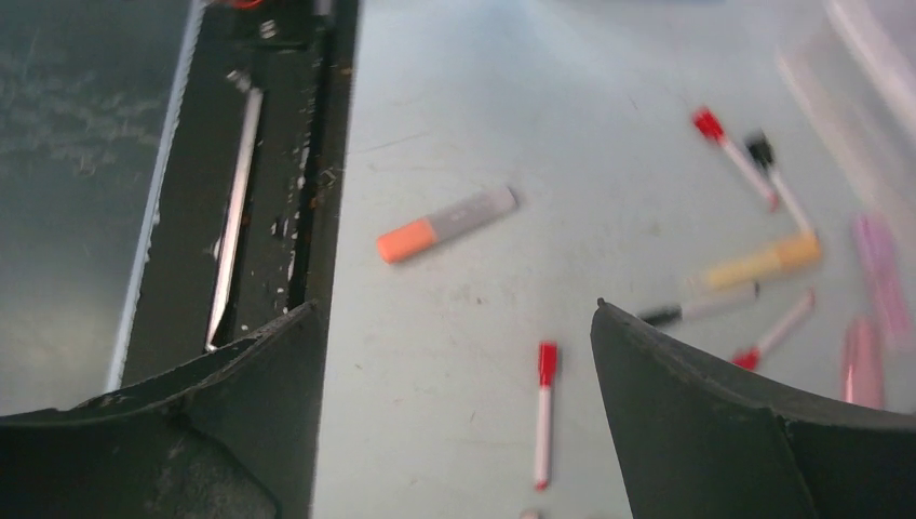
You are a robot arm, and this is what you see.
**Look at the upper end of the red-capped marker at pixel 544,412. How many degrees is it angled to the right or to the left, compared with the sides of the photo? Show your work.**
Ends: upper 548,341; lower 540,490
Result: right by 3°

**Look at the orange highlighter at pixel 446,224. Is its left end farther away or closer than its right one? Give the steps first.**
Ends: left 379,253; right 513,195
Axis, right to left (right, down, forward): (-0.89, 0.40, -0.22)
Result: closer

